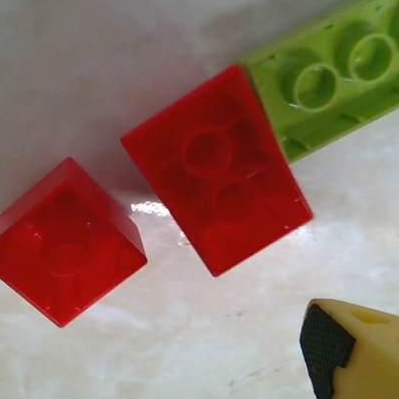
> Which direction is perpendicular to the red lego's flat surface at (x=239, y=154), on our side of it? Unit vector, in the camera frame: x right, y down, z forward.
x=0.26, y=0.36, z=-0.90
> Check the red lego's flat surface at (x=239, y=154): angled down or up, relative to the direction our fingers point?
up
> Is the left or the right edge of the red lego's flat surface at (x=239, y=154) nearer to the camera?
left
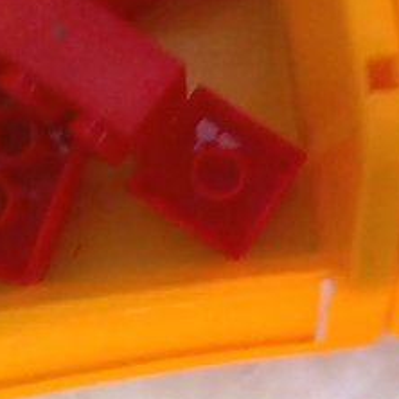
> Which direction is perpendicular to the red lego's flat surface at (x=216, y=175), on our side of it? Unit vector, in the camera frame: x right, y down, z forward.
x=0.02, y=-0.05, z=-1.00
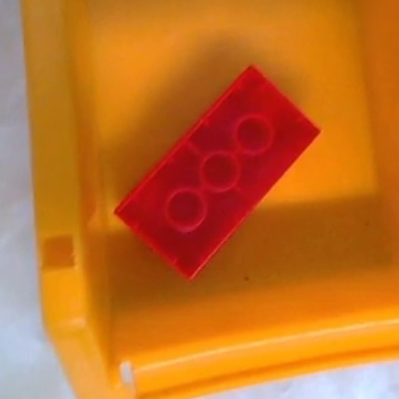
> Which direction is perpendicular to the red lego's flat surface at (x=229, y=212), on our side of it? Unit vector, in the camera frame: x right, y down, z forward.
x=0.10, y=0.02, z=-1.00
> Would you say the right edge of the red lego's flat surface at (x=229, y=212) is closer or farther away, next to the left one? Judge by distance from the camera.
farther away
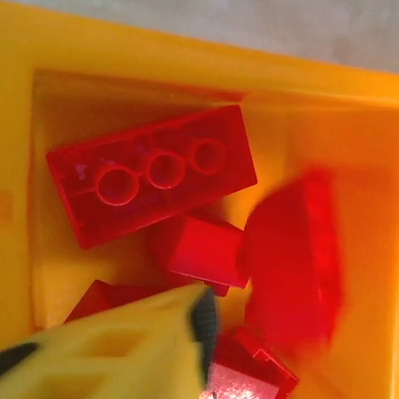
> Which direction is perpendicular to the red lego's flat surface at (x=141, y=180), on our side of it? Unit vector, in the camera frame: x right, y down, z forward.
x=0.35, y=0.17, z=-0.92
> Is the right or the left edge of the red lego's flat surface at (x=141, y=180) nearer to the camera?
left
